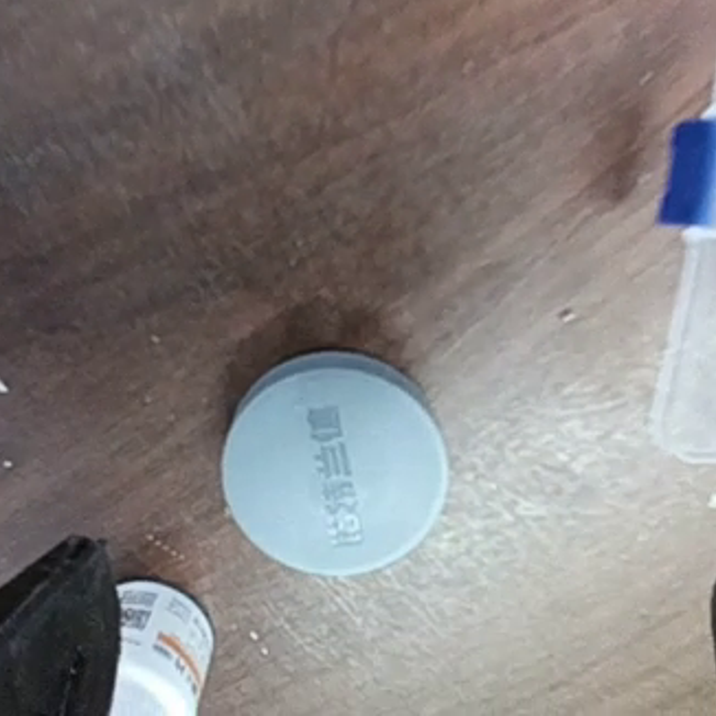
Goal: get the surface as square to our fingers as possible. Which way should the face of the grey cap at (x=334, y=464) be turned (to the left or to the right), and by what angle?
turn it left by 6 degrees

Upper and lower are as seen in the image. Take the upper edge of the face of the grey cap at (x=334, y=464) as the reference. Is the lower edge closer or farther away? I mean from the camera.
farther away

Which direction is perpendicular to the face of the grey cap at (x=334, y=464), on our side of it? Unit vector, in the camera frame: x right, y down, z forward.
x=0.02, y=0.20, z=-0.98

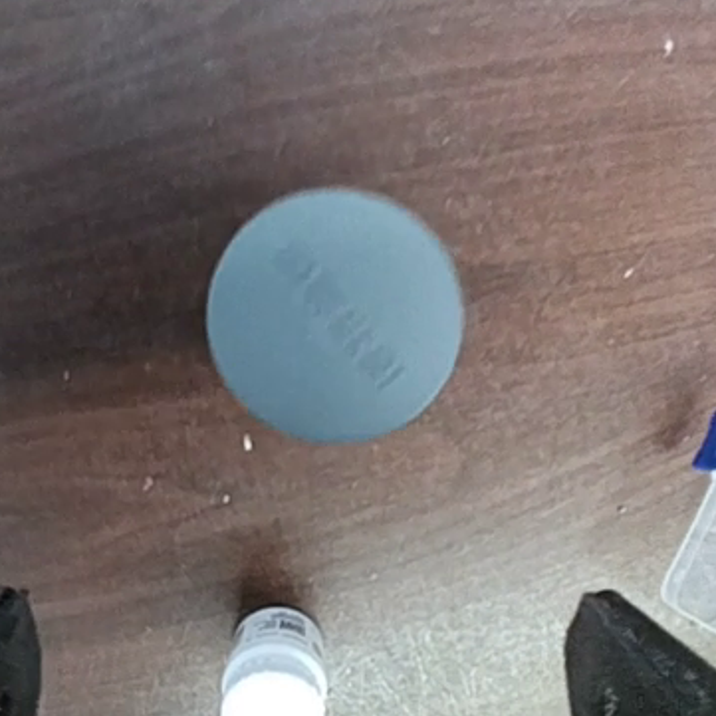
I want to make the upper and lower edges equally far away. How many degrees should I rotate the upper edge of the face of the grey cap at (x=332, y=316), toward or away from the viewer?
turn it toward the viewer by 6 degrees

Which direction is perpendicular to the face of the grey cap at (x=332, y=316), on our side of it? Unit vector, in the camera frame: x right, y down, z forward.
x=0.09, y=-0.04, z=-1.00

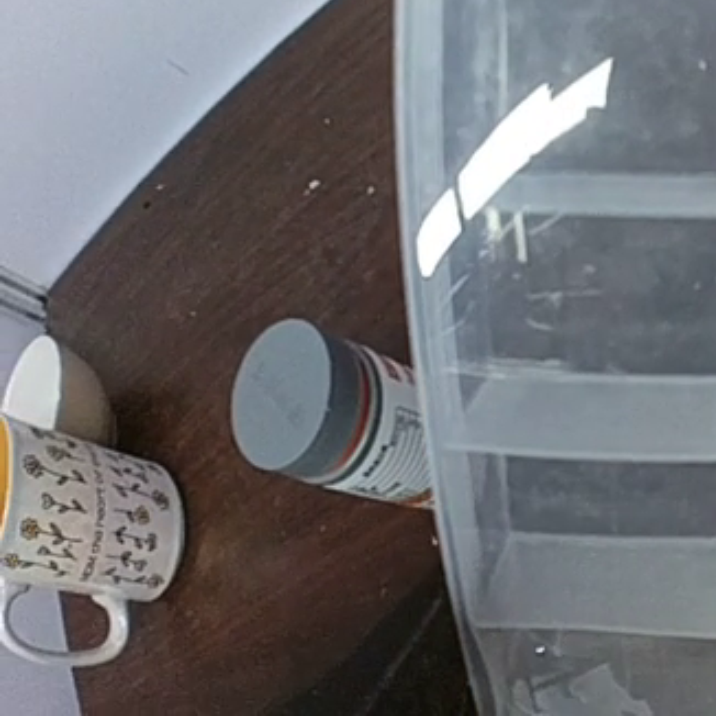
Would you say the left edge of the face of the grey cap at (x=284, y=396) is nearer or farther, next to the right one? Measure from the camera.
farther

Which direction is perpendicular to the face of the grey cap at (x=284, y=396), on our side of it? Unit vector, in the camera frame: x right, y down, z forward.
x=-0.68, y=-0.27, z=-0.69

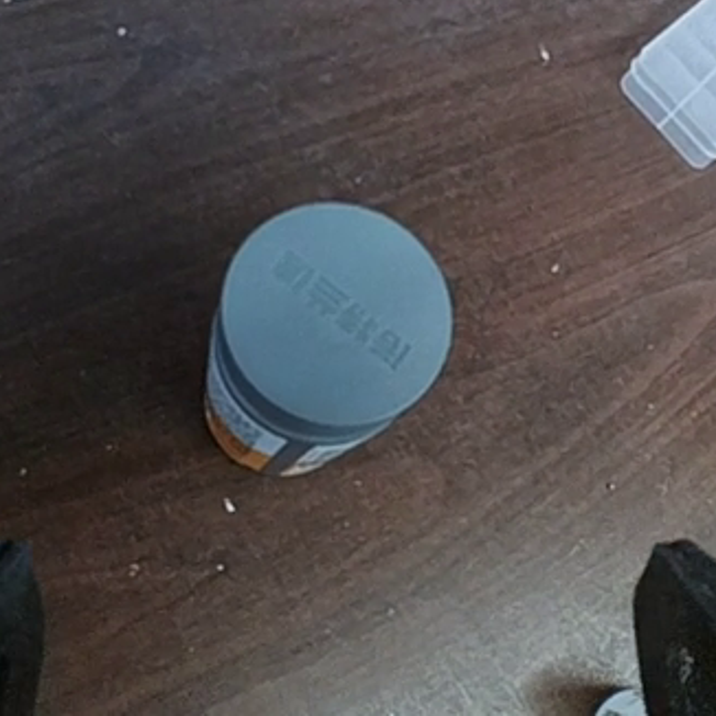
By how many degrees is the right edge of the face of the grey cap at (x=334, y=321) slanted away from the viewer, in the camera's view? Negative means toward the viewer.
11

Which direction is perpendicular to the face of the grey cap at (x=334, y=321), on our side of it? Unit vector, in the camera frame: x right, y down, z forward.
x=0.22, y=-0.23, z=-0.95

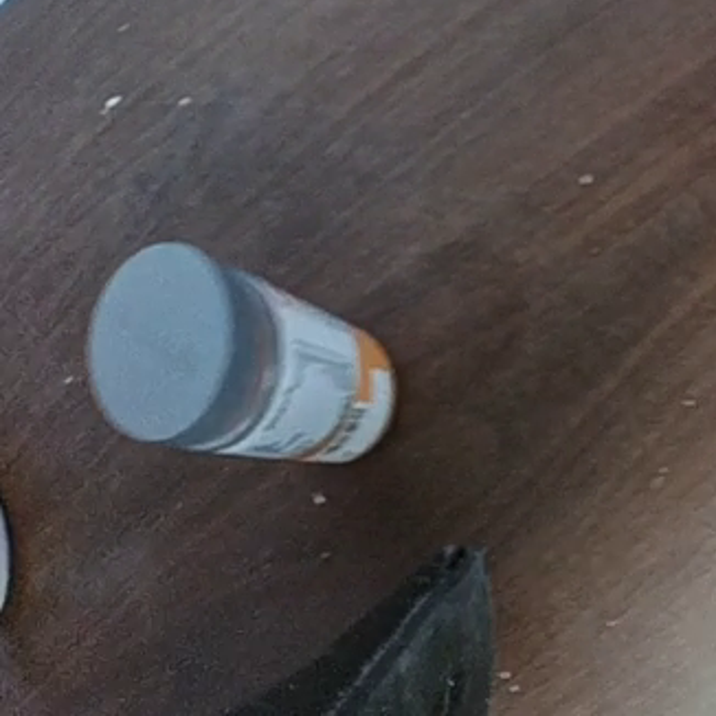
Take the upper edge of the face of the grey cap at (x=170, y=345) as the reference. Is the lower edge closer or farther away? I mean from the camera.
closer

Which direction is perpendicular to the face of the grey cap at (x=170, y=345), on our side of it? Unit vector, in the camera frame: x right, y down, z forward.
x=-0.44, y=-0.14, z=-0.89

